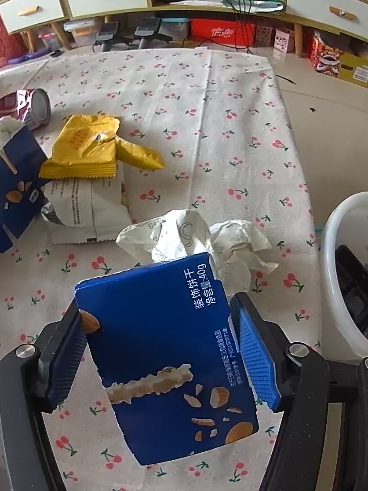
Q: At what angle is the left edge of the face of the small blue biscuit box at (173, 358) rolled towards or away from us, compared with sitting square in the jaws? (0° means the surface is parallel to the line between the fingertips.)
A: 2° towards us
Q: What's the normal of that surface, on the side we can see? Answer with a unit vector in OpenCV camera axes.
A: x=0.11, y=-0.17, z=-0.98
